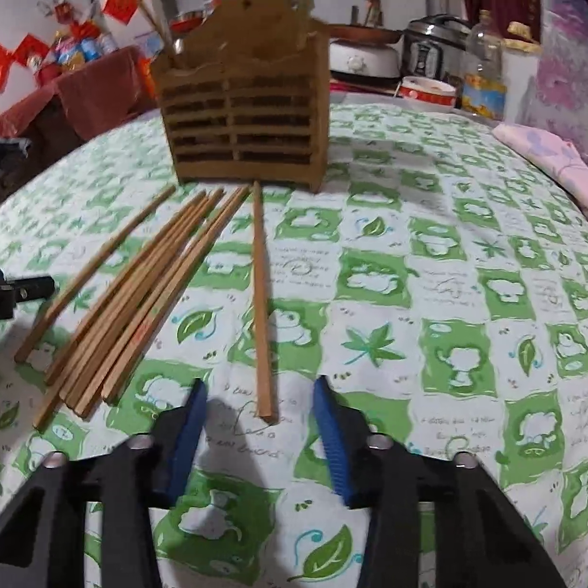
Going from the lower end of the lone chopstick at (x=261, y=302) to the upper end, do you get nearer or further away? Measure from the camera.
further away
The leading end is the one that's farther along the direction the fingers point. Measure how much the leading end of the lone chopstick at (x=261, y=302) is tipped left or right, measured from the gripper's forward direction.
2° left
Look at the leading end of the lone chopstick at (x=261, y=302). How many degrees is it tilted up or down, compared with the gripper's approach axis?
35° up
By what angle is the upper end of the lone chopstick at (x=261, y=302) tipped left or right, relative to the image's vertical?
2° left
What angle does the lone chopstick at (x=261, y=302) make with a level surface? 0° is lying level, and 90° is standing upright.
1°
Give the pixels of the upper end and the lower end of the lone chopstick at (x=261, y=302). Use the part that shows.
(x=256, y=181) and (x=266, y=424)
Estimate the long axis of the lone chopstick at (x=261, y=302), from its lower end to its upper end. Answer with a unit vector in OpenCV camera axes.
x=-0.10, y=-0.73, z=0.68
